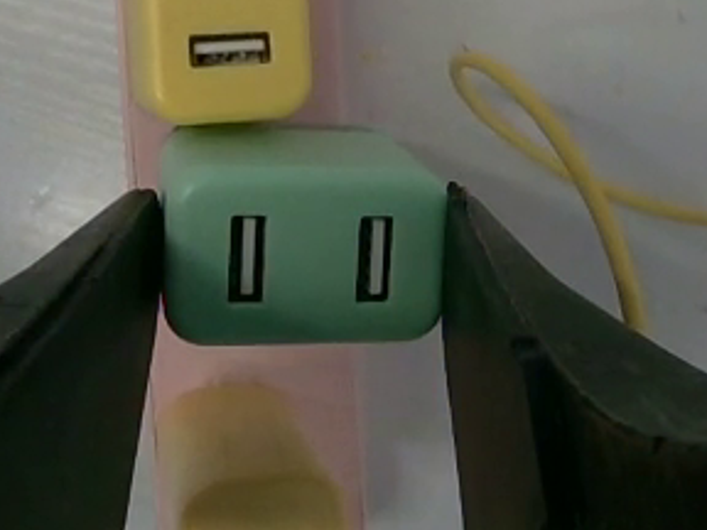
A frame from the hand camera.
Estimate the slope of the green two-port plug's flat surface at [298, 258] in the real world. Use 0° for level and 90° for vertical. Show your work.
Normal (right, down, forward): x=0.11, y=0.34, z=-0.93
Up: x=-0.03, y=0.25, z=-0.97
Result: 10 deg
